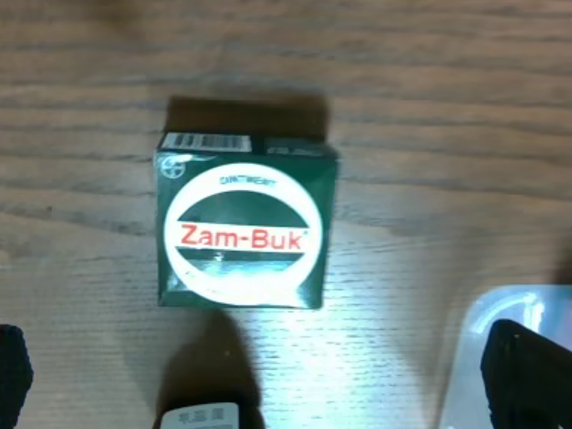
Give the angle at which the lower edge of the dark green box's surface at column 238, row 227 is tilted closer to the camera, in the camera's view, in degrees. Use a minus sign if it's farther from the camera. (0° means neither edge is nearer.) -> -25
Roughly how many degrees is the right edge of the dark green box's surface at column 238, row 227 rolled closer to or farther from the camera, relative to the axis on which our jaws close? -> 0 deg
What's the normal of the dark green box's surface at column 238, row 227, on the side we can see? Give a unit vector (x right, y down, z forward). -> [0.08, 0.39, -0.92]
